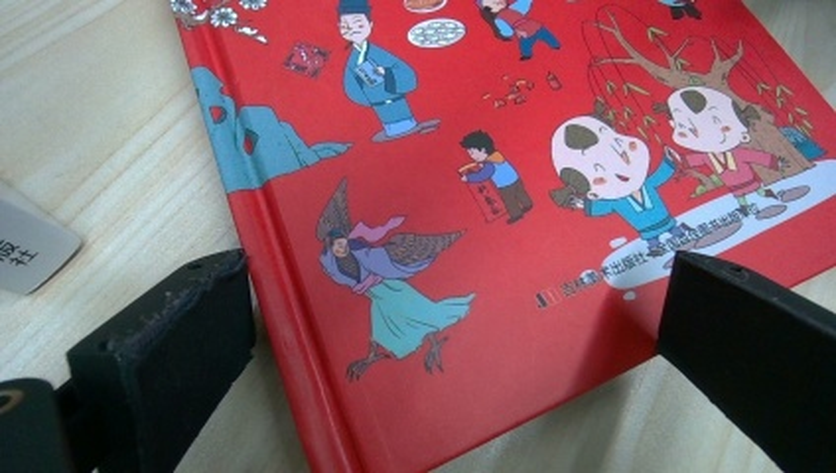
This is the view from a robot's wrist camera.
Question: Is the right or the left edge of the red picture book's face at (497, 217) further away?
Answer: the right edge

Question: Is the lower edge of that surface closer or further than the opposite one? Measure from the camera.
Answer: closer

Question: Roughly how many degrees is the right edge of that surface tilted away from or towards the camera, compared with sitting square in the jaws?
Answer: away from the camera by 6°

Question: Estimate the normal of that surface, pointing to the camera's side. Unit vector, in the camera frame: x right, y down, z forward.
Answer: x=0.10, y=-0.34, z=-0.94

